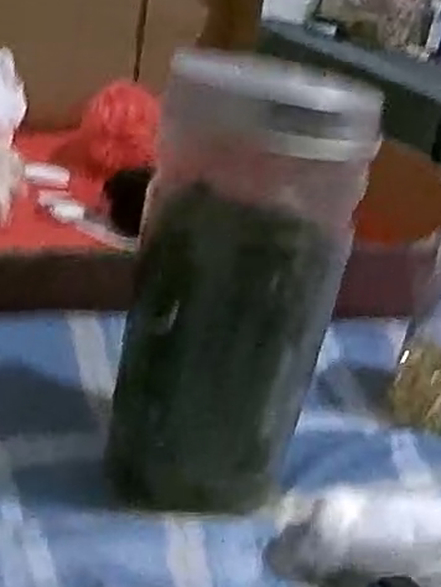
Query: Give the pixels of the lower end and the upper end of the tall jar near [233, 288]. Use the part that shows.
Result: [180, 515] and [274, 60]
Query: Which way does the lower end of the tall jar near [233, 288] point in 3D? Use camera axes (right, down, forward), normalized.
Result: x=-0.19, y=0.90, z=0.40
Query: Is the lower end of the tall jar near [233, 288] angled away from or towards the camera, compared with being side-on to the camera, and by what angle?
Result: Away by 25°
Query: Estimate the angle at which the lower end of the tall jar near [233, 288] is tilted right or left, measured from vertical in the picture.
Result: Left by 12°
